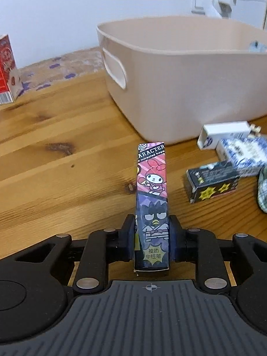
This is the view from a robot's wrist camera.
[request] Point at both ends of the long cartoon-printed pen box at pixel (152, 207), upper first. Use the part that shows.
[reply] (152, 142) and (152, 272)
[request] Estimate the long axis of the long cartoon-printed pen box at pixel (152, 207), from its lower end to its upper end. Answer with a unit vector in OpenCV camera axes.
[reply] (0.04, -0.86, 0.50)
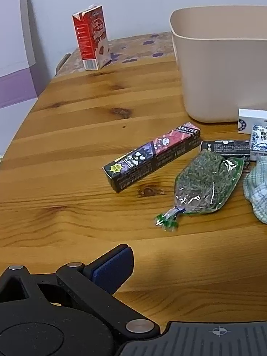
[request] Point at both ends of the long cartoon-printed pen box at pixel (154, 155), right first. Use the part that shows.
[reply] (200, 131) and (108, 181)
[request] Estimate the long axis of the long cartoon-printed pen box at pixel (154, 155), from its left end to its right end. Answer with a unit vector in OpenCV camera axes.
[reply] (0.85, -0.48, 0.20)
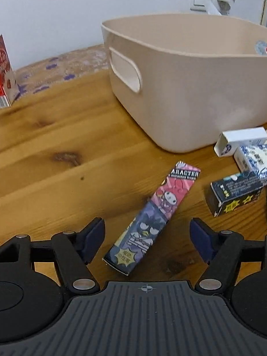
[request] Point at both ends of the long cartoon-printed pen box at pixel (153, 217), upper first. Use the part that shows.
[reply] (191, 163) and (114, 269)
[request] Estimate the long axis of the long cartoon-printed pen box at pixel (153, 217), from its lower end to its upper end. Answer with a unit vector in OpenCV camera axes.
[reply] (0.59, -0.67, 0.46)
